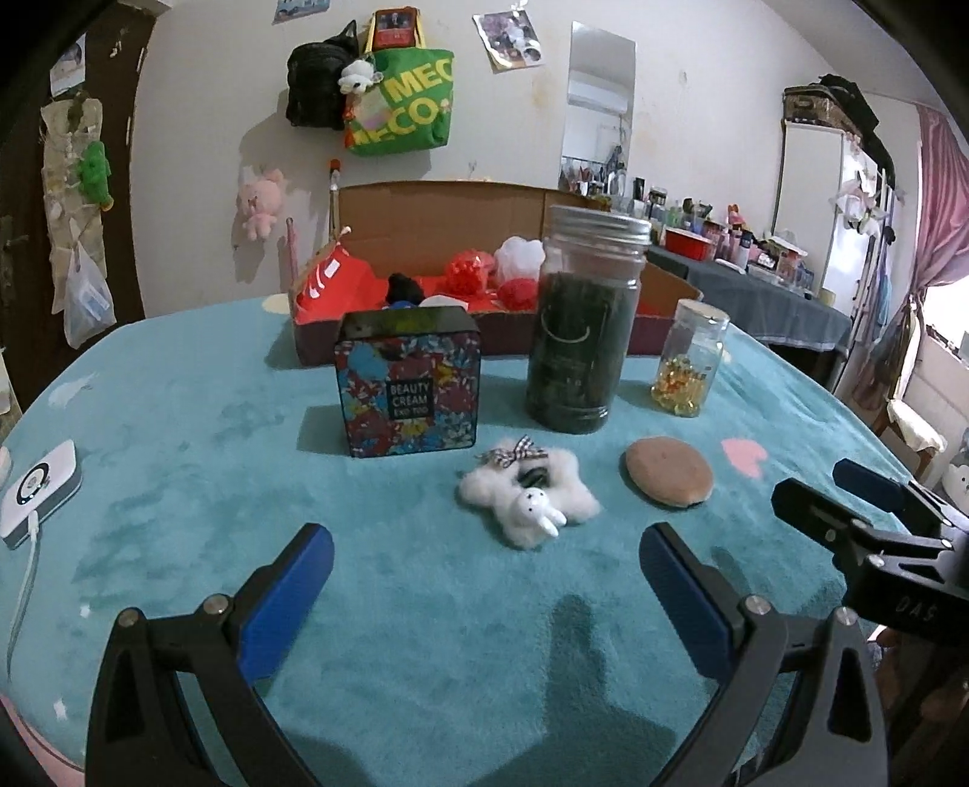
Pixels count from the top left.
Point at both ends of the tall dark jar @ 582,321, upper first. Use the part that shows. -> 596,209 and 563,433
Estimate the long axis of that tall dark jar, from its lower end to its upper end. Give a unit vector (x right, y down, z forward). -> [0.04, -0.87, -0.49]
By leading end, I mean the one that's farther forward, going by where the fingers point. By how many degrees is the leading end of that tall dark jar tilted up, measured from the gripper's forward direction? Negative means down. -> -72
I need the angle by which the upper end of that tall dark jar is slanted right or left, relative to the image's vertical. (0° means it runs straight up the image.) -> right by 8 deg
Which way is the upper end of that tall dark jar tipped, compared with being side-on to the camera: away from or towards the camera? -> towards the camera
